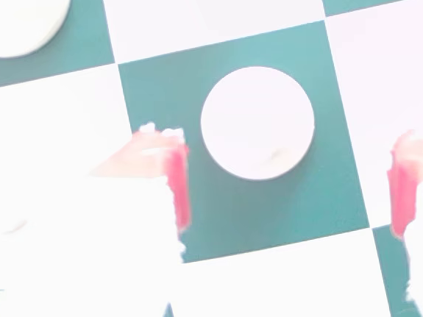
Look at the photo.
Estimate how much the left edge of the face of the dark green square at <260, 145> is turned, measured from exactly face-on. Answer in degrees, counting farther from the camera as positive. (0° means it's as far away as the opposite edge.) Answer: 5
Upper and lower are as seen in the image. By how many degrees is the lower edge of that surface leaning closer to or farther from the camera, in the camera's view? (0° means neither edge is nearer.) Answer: 3° farther
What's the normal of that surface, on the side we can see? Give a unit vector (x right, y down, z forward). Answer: [-0.14, 0.06, -0.99]
